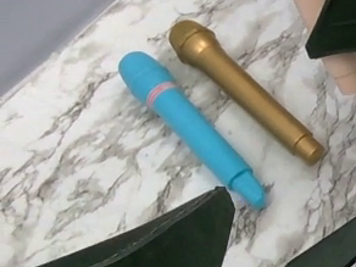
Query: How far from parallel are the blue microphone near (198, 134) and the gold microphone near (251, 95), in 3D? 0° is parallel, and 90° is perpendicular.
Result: 1 deg
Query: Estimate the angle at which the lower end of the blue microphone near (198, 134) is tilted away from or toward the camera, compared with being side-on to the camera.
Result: 34 deg toward
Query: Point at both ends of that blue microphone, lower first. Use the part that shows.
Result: (265, 205) and (124, 56)
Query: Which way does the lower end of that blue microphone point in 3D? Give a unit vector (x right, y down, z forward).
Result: (0.54, 0.63, -0.56)
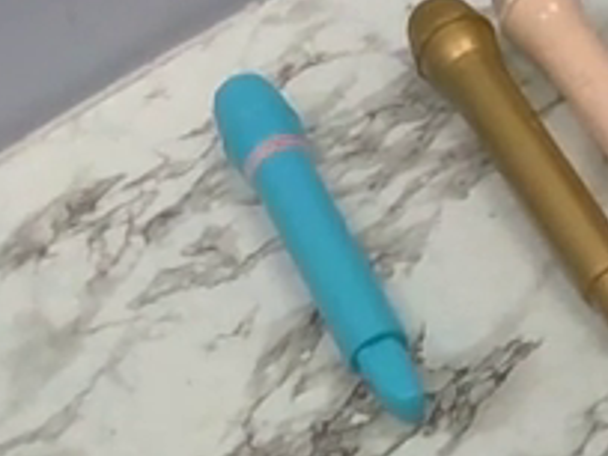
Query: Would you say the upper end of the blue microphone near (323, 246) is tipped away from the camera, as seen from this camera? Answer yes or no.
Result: yes
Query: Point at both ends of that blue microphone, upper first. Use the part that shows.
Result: (231, 76) and (417, 421)
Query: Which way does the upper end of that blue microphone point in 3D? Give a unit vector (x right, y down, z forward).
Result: (-0.37, -0.70, 0.61)
